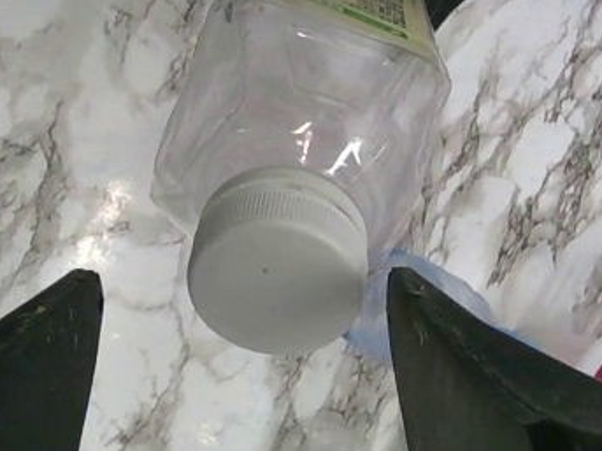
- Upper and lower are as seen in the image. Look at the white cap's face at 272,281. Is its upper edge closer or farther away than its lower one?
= closer
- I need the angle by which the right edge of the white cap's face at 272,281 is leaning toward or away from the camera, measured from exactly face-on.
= toward by 4°
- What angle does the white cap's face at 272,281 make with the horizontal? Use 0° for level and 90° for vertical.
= 28°
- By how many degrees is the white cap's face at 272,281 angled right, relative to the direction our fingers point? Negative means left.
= -4
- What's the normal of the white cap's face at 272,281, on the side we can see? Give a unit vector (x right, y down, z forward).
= (-0.02, 0.57, -0.82)
